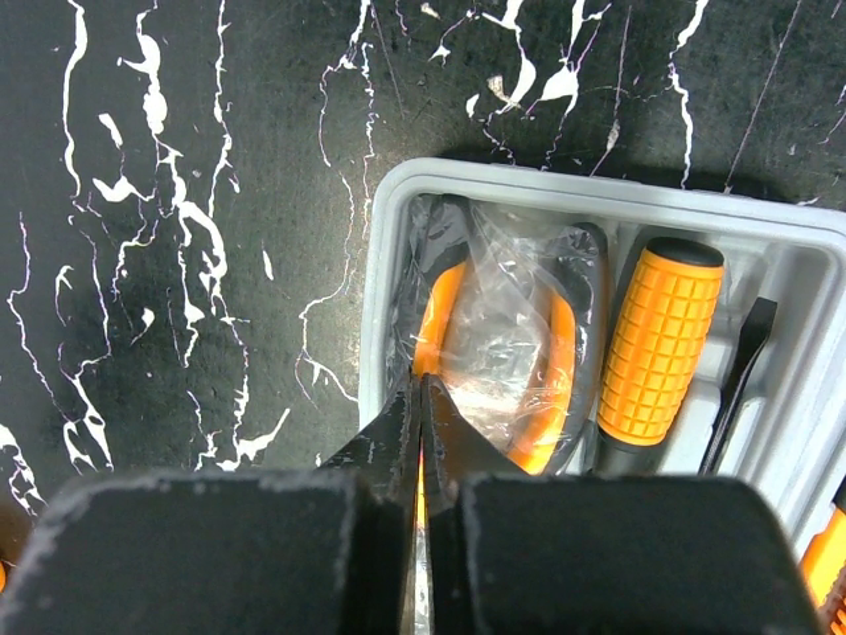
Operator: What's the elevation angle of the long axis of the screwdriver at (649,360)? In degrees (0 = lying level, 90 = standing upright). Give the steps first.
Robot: Ends: lower (612,479); upper (687,239)
Axis, upper to lower (right, down, forward): x=-0.10, y=0.91, z=0.39
Up: x=-0.24, y=0.35, z=-0.91
Result: 1°
